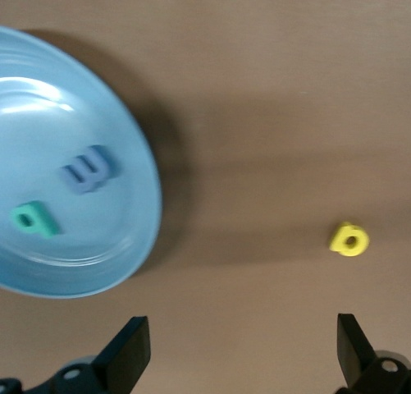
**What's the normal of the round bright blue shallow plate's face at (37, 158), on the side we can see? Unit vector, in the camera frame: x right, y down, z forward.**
x=-0.24, y=0.37, z=-0.90

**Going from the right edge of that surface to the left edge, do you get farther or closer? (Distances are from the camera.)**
farther

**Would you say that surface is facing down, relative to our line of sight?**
yep

